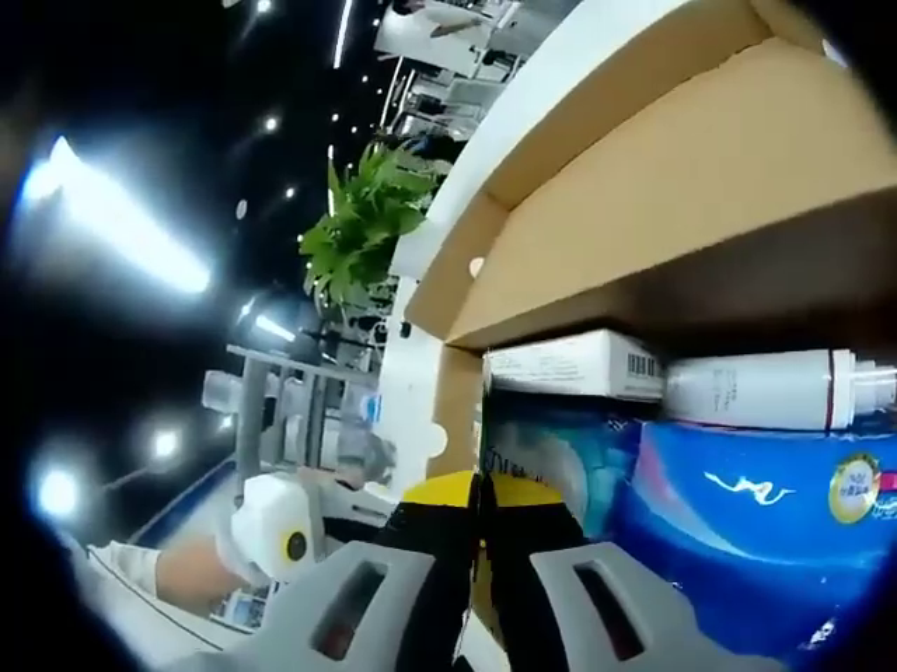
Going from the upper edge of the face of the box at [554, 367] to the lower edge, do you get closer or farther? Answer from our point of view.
closer
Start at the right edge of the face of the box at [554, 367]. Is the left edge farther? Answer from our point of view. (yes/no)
yes
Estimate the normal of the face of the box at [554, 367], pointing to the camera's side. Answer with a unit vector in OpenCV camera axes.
(-0.94, -0.16, -0.30)
